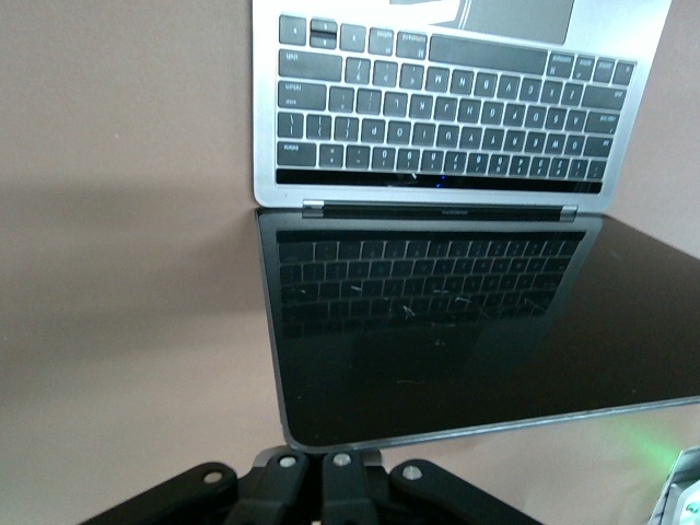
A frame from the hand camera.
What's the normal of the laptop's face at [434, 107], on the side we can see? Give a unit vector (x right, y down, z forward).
(0.25, 0.36, -0.90)
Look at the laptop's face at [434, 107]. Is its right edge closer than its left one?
no
